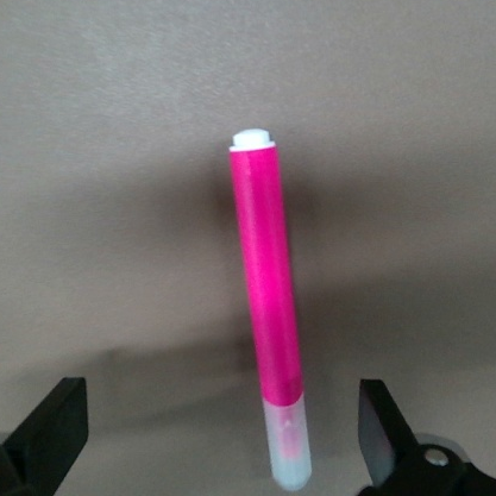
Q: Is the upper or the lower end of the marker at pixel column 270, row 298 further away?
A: The lower end
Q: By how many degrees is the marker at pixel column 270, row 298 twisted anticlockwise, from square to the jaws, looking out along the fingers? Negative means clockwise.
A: 6
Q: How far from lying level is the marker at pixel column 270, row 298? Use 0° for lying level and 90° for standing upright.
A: 3°
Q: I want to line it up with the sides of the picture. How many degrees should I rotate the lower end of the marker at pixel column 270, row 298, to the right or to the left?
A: Turn it to the left by 7°
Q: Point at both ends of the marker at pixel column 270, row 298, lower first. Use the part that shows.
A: column 293, row 490 and column 250, row 129
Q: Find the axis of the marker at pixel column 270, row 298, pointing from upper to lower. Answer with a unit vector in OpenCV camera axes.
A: x=0.12, y=0.94, z=0.31
